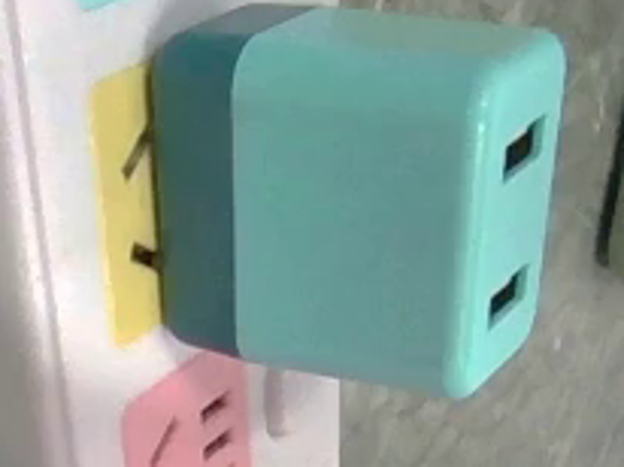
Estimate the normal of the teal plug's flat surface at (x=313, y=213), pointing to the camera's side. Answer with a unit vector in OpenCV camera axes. [-0.46, 0.29, -0.84]
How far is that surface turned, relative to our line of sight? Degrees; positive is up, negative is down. -18
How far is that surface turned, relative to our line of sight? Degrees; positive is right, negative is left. -28
